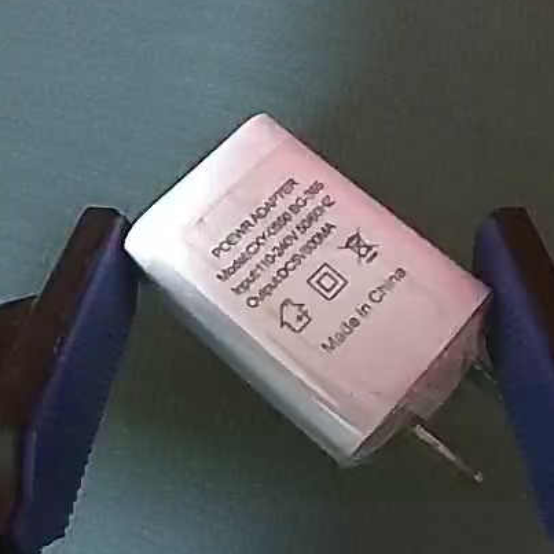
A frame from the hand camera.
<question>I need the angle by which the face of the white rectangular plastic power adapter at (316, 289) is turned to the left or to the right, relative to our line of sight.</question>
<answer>right by 2°</answer>
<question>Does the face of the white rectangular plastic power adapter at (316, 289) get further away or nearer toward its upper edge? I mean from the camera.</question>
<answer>further away</answer>
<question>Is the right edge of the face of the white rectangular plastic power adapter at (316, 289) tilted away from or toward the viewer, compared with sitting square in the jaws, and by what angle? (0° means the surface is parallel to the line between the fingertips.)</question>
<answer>away by 1°</answer>
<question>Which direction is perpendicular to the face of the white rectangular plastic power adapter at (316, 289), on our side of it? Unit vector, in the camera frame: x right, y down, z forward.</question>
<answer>x=0.00, y=-0.25, z=-0.97</answer>
